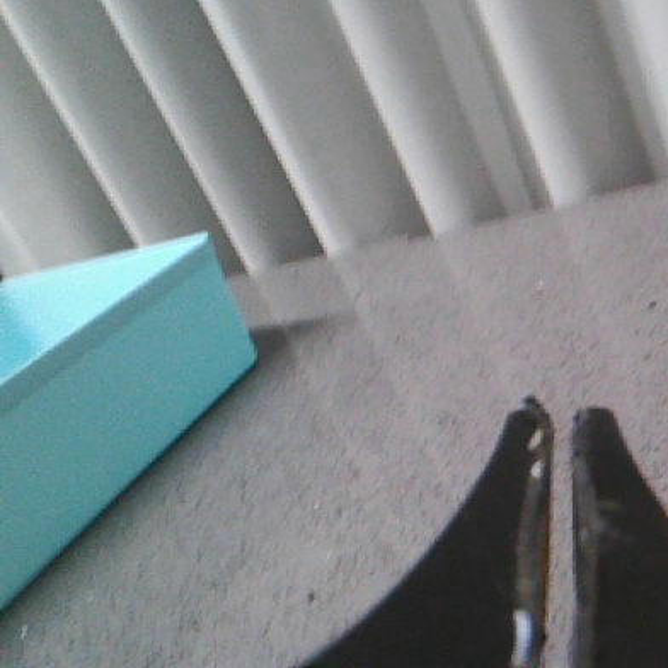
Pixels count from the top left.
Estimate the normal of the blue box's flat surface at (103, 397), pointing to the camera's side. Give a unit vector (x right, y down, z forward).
x=0.78, y=-0.08, z=-0.62
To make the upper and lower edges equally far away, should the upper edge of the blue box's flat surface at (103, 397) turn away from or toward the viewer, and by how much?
Turn it 2 degrees toward the viewer
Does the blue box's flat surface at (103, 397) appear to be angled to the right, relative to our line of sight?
Yes
